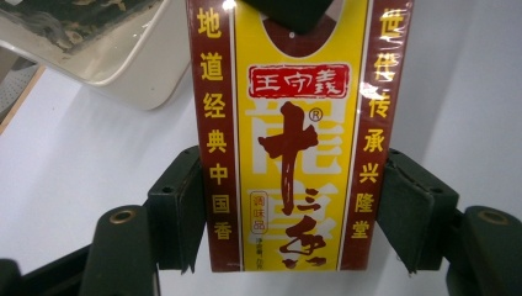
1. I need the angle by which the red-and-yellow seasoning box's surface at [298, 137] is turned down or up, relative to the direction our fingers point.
0 deg
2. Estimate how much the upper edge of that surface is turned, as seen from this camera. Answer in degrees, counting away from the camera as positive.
-15
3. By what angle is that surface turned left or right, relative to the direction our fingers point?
right by 1 deg
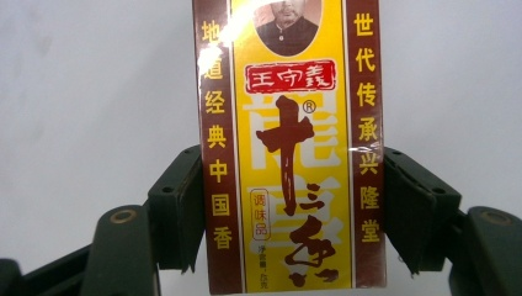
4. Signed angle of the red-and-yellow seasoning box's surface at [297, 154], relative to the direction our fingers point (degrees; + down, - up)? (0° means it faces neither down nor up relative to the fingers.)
-15
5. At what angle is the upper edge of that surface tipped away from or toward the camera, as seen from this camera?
toward by 4 deg
